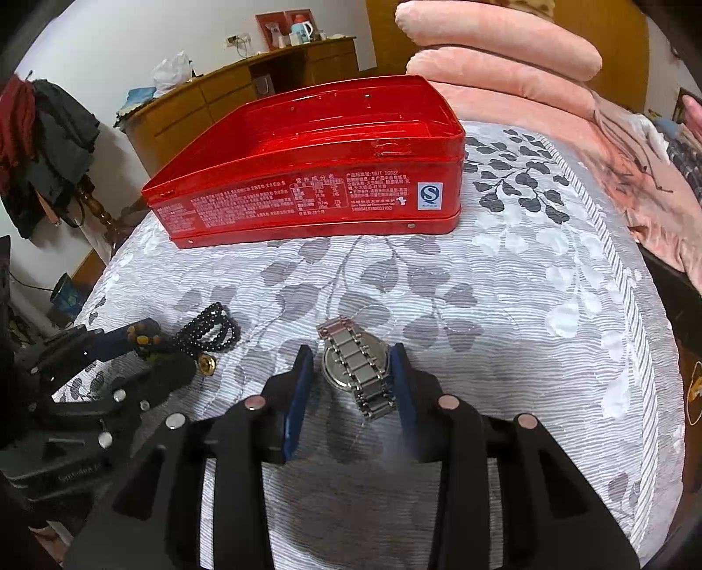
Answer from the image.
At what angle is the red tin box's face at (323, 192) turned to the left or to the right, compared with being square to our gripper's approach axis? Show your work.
Normal (right, down, forward): x=-0.11, y=0.79, z=-0.60
Fingers: x=0.00, y=-0.25, z=0.97
Result: 8° to the left.
